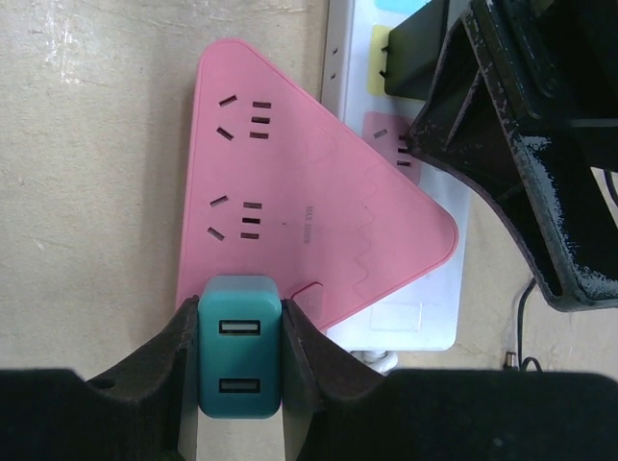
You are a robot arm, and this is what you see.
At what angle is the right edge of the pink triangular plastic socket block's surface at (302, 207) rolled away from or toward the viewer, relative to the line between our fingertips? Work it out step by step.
Normal (right, down, forward): [0.25, 0.00, -0.97]
Line between the fingertips: [0.99, 0.00, 0.15]
Result: away by 6 degrees
